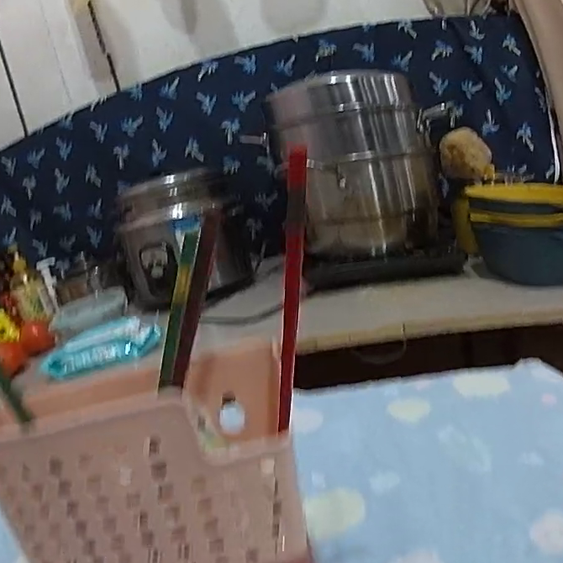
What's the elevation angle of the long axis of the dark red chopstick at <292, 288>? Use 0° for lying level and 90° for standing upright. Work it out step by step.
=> Ends: upper <299, 145>; lower <282, 433>
Axis, lower to upper (right, down, forward): (0.06, -0.97, -0.23)
Up: (-0.19, -0.96, -0.21)
Result: 76 degrees
